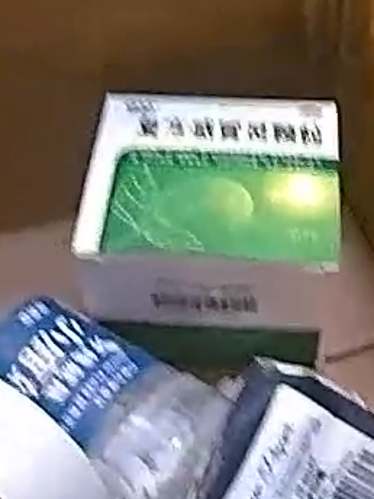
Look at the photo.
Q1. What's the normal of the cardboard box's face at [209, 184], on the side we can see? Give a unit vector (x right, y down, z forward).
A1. [-0.03, -0.59, -0.81]

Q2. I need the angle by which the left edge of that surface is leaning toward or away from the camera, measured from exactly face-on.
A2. away by 1 degree

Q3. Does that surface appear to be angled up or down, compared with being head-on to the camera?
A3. up

